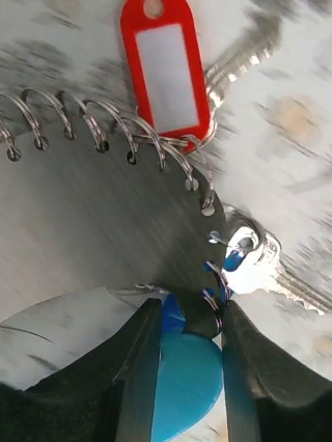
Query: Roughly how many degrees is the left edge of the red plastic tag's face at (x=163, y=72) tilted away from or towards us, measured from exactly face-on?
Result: Away by 1 degree
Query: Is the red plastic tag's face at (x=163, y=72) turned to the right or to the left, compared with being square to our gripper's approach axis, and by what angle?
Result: Right by 4 degrees
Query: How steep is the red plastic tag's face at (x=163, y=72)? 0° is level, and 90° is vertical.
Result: 2 degrees
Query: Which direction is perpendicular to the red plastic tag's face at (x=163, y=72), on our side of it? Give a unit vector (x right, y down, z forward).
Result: [-0.02, 0.32, -0.95]
